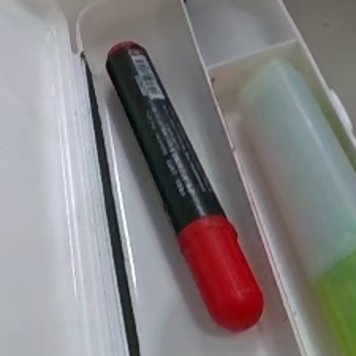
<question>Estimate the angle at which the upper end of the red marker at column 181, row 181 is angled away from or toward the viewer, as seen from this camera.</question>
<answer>away from the viewer by 35°</answer>
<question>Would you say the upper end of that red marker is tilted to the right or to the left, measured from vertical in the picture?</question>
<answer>to the left</answer>
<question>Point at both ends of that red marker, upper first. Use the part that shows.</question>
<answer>column 122, row 42 and column 243, row 330</answer>
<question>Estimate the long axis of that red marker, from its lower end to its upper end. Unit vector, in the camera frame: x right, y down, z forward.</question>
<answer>[-0.32, -0.77, 0.55]</answer>
